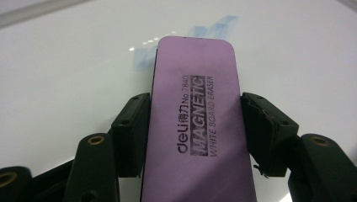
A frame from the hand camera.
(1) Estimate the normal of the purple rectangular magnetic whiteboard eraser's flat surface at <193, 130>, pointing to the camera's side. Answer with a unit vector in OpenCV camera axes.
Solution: x=0.07, y=-0.46, z=-0.89
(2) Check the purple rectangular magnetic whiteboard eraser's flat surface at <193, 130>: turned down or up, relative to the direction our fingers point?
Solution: Up.
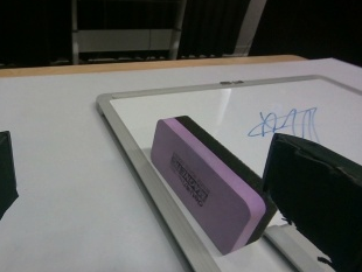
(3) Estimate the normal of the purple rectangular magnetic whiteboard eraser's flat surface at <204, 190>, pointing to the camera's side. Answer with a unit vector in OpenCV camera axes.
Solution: x=-0.80, y=0.13, z=-0.59
